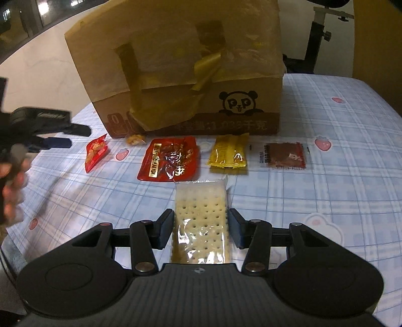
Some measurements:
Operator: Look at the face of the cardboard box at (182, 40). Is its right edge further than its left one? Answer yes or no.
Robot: No.
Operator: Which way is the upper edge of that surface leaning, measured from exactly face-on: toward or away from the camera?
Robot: Toward the camera.
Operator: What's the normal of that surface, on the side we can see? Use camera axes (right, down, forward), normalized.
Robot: x=-0.24, y=0.72, z=-0.65
